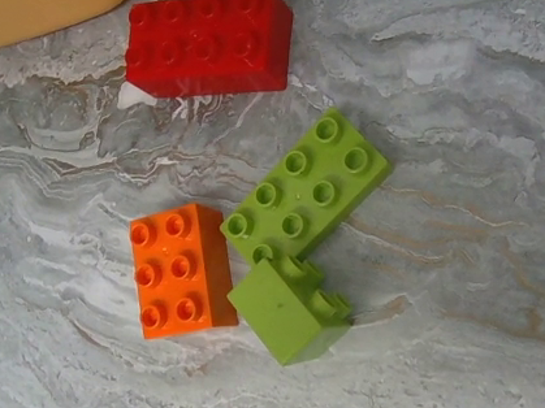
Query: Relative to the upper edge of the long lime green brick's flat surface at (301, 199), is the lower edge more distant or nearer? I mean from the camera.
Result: nearer
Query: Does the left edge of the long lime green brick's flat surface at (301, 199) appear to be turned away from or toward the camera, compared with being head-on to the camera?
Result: away
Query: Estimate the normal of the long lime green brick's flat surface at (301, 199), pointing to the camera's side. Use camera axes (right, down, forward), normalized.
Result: (-0.42, -0.16, -0.89)
